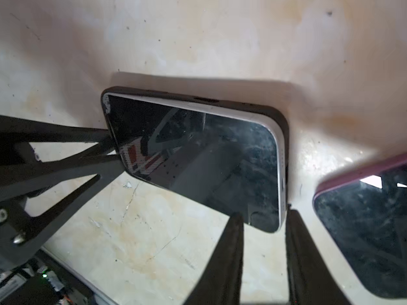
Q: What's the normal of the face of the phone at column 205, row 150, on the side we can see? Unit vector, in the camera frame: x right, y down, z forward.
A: (-0.61, 0.50, -0.62)
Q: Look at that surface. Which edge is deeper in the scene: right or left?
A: Left
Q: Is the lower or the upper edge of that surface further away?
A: Lower
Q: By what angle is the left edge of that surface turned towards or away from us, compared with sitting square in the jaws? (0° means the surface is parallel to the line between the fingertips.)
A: Away by 25 degrees
